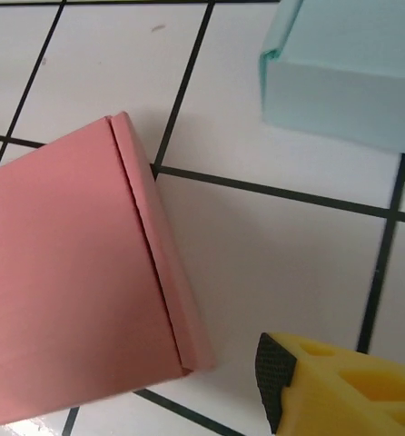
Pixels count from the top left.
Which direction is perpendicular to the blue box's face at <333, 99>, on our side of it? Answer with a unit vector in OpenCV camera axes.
(-0.40, 0.88, -0.27)

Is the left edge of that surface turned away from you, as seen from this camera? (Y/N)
Y

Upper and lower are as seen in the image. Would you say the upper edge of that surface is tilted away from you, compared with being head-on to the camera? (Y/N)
N

